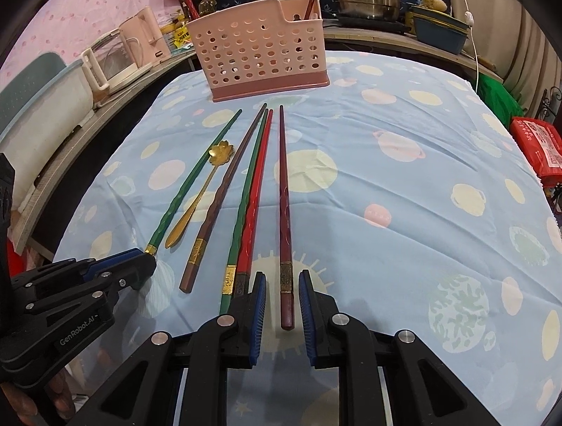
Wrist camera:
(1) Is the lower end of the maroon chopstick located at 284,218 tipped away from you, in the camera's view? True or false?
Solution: false
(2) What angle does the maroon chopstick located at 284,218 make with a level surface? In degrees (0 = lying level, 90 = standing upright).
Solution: 0 degrees
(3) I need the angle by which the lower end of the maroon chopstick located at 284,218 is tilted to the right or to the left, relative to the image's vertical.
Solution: 2 degrees right
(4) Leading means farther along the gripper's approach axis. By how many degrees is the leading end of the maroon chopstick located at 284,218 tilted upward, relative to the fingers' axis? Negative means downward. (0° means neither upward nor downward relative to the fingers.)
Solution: 43
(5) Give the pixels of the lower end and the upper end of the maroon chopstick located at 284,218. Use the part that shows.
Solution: 287,330 and 281,105
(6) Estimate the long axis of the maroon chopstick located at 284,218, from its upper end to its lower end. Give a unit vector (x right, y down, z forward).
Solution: [0.01, 0.81, -0.58]
